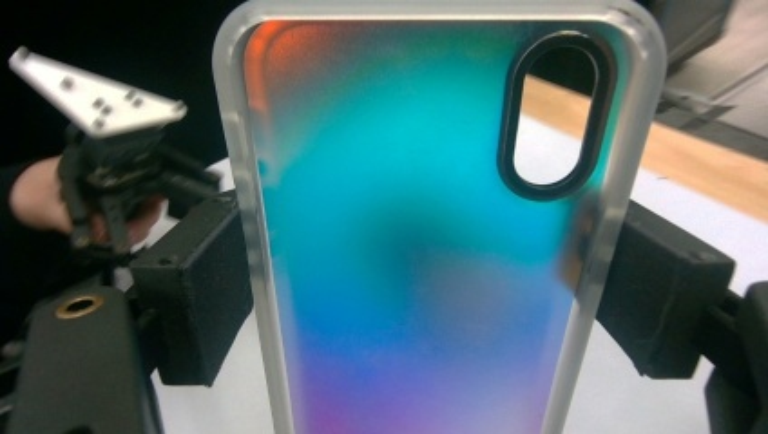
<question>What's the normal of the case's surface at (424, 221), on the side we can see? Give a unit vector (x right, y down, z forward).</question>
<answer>[-0.01, 0.38, -0.93]</answer>
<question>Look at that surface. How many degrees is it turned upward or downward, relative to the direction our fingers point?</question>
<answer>Downward by 4°.</answer>
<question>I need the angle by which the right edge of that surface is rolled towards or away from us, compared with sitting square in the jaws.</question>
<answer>Towards us by 1°.</answer>
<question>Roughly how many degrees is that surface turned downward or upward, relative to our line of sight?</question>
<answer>Downward by 23°.</answer>
